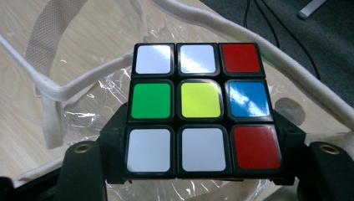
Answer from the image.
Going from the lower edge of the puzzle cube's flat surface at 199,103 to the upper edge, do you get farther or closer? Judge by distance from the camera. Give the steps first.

Normal (right, down, forward): x=-0.01, y=-0.42, z=-0.91
Result: farther

